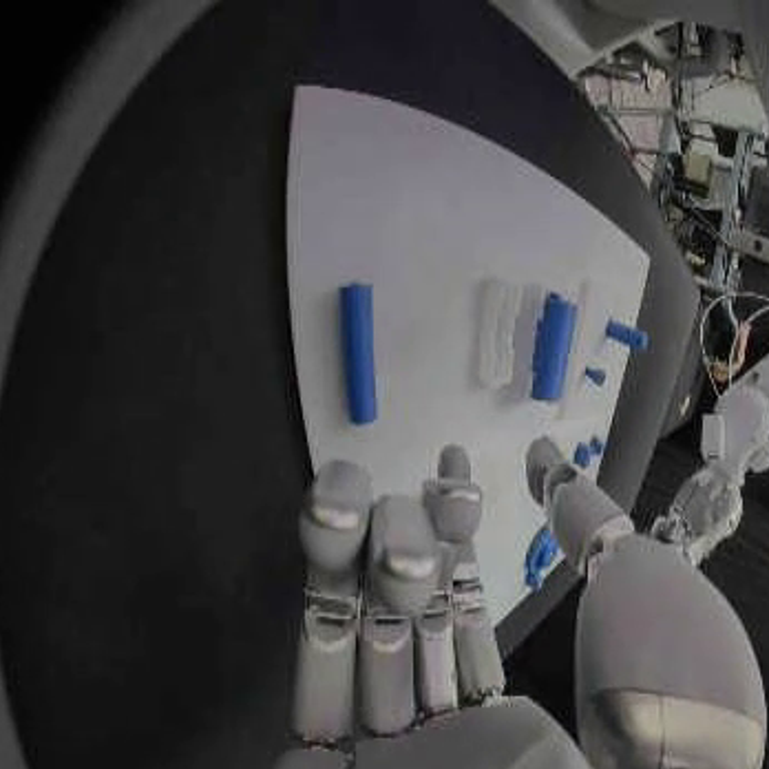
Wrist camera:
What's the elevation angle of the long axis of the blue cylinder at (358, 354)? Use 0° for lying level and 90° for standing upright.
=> 0 deg
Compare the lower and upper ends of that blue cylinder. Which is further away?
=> The lower end
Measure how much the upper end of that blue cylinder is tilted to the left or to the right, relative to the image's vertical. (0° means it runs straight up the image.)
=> 3 deg to the left
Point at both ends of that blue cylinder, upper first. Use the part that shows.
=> (355, 283) and (363, 423)
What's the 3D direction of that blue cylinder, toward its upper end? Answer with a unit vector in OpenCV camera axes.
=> (-0.07, -0.95, -0.30)
